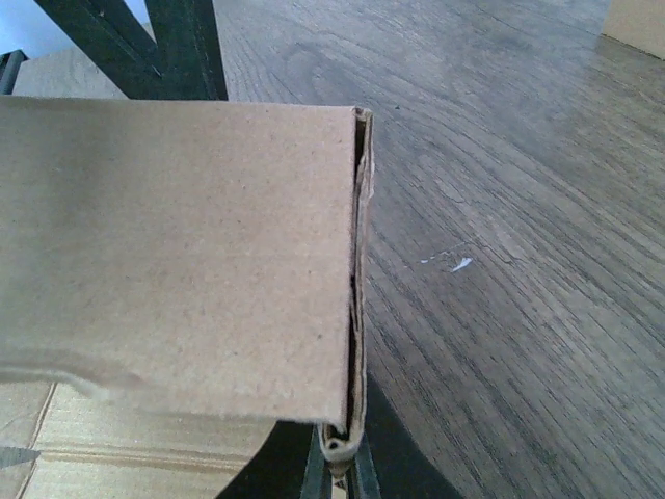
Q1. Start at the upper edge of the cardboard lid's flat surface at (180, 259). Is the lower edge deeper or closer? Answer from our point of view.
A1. Closer.

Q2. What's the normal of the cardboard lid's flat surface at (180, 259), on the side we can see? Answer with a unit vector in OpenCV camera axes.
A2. (-0.02, -0.52, -0.86)

